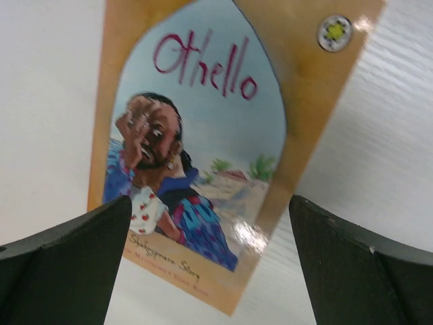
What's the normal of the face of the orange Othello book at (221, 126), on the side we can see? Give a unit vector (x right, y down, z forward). x=-0.30, y=0.35, z=-0.89
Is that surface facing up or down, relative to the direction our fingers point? up
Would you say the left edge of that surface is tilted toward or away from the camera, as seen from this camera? away
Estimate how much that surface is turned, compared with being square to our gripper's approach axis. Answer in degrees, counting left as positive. 20
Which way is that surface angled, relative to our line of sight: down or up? down
